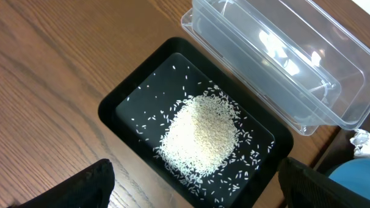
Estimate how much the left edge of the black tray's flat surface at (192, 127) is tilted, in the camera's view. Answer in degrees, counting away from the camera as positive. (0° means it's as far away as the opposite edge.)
-6
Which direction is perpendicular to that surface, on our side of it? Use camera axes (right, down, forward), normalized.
[0.07, -0.20, -0.98]
